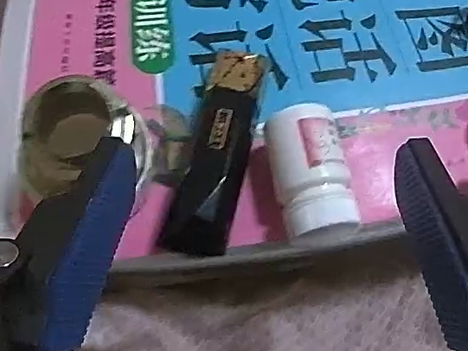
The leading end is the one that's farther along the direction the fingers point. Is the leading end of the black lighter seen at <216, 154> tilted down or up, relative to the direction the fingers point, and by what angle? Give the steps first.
Ends: upper <245, 52>; lower <187, 255>
Axis, lower to upper (right, down, forward): [0.24, -0.90, 0.35]
Fingers: [0.05, -0.55, 0.84]
Result: 35° up
